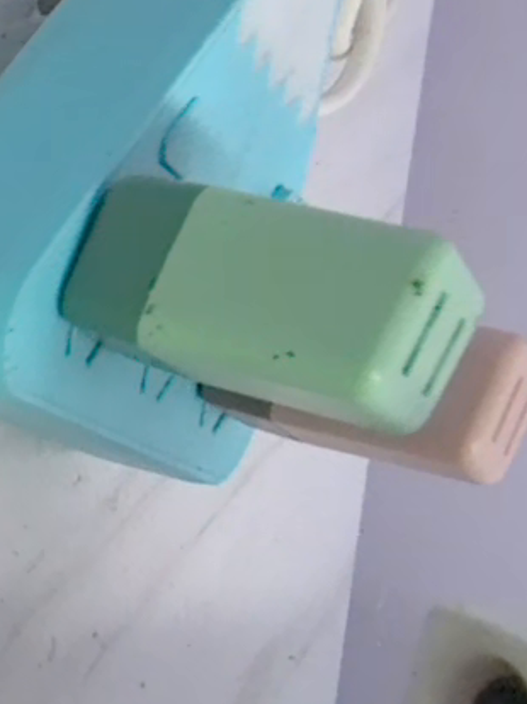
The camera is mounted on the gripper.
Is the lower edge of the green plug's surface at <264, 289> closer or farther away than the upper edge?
closer

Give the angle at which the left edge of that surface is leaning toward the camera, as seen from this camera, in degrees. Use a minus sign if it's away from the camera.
-14

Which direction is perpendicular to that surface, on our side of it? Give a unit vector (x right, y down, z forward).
(-0.24, -0.16, -0.96)

